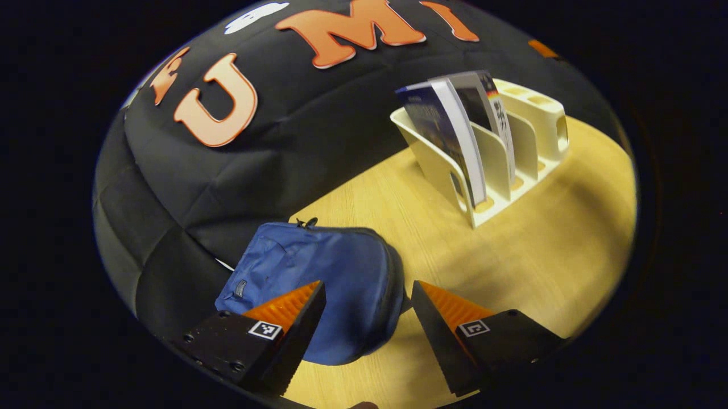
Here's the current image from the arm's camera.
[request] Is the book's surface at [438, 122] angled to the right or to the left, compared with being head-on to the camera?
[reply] to the left
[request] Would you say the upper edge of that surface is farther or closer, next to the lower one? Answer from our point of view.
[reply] closer
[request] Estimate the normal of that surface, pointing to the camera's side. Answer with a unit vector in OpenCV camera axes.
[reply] [-0.88, 0.45, 0.16]
